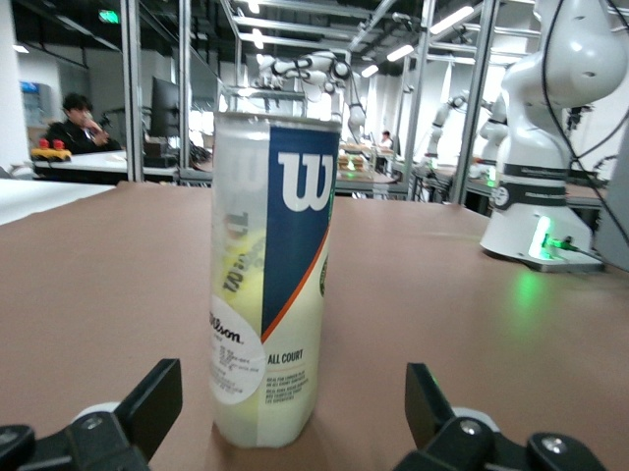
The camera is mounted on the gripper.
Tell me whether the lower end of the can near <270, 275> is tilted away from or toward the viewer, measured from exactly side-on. away from the viewer
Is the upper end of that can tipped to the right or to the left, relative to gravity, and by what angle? 2° to the right
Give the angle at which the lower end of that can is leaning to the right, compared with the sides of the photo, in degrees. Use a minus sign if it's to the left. -5
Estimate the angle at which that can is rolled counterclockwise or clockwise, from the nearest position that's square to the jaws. 8° clockwise
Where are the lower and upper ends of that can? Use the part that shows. <255, 447> and <285, 116>
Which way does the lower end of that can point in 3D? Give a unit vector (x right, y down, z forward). (-0.11, 0.96, 0.26)
